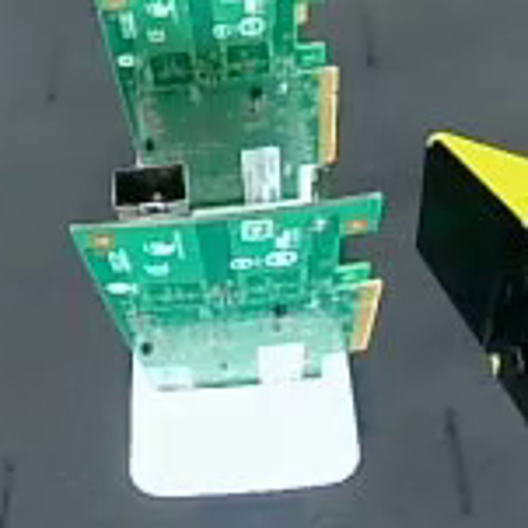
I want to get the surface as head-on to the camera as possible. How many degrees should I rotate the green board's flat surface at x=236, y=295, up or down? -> Turn it 65° up.
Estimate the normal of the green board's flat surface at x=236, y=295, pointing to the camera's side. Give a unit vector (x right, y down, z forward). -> (0.09, 0.88, -0.46)
